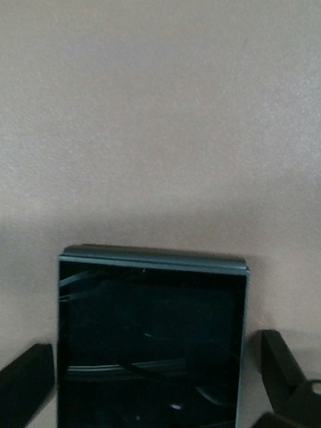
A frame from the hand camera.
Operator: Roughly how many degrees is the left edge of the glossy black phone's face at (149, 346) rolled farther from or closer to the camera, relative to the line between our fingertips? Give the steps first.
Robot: Normal (right, down, forward): (-0.13, 0.11, -0.99)
Line between the fingertips: (1.00, -0.01, -0.05)
Result: Farther by 5 deg.
